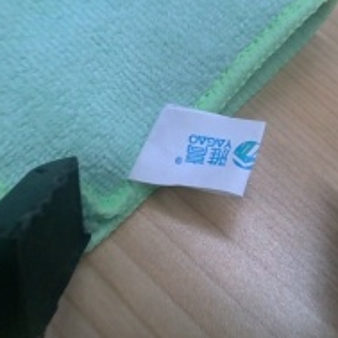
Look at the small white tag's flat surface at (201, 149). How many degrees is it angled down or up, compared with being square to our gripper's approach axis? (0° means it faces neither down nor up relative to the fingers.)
29° up
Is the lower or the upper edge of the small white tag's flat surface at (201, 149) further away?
the upper edge
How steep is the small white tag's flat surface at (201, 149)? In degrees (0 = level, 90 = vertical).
15°
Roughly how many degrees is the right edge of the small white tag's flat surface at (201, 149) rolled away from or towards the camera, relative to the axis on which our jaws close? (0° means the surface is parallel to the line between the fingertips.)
6° towards the camera
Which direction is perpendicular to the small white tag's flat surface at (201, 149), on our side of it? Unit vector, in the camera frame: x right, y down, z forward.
[-0.13, -0.17, -0.98]
